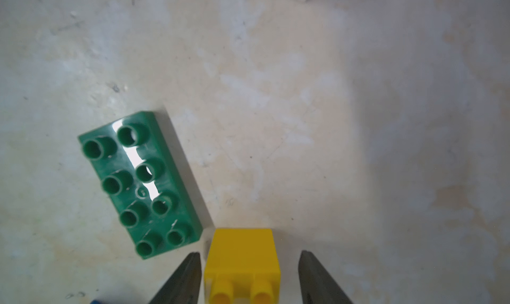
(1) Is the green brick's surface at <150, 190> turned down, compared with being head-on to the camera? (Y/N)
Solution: Y
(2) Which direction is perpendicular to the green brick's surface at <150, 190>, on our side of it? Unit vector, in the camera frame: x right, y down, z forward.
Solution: (0.05, 0.20, -0.98)
